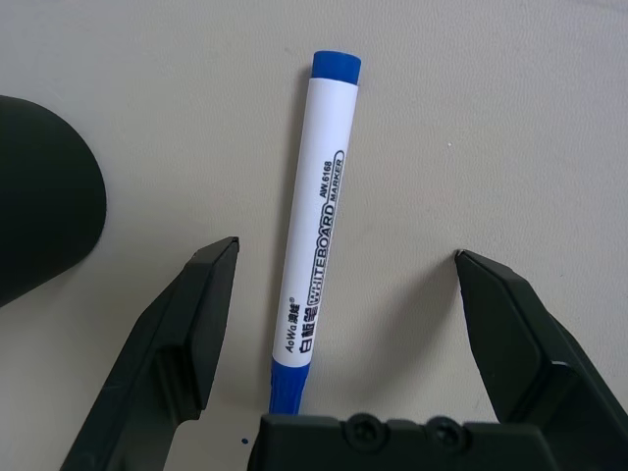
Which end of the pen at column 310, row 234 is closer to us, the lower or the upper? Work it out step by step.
Ends: lower column 283, row 414; upper column 337, row 52
Axis, upper to lower (right, down, forward): [-0.15, 0.95, 0.26]
Result: Upper.
